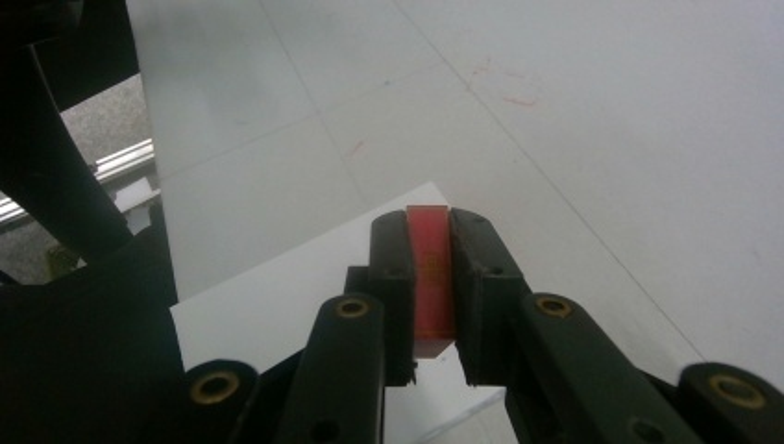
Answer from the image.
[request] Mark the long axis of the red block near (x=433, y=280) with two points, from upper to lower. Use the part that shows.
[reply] (x=430, y=205) and (x=437, y=358)
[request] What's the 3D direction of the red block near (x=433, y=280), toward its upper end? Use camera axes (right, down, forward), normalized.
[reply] (0.01, -0.86, 0.51)
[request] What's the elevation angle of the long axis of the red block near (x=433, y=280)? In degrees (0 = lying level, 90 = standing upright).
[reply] 1°
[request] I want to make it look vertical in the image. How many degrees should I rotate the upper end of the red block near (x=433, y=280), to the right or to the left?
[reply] turn it 3° right
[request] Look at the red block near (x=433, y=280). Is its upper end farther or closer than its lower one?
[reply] farther
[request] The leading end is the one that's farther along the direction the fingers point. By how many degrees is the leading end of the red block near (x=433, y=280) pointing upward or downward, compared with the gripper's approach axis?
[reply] 42° up
